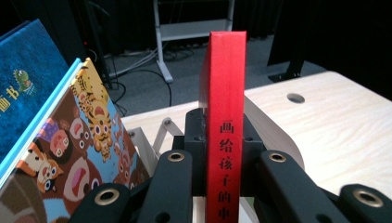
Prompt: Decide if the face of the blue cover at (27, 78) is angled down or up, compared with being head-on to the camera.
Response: Up.

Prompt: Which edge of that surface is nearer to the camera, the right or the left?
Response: Left.

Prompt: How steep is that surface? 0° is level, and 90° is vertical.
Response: 82 degrees.

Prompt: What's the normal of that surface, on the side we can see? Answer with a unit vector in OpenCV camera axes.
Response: (0.98, -0.18, 0.02)

